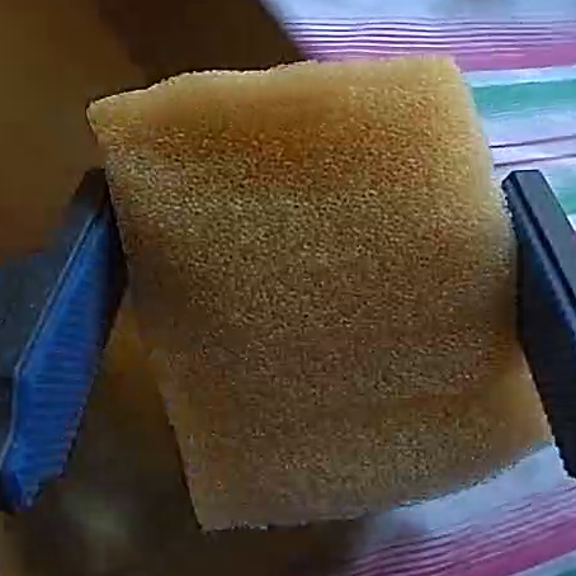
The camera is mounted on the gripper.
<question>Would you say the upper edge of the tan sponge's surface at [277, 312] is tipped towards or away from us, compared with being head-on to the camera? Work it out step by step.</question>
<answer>Normal (right, down, forward): [-0.12, 0.15, -0.98]
Result: towards</answer>
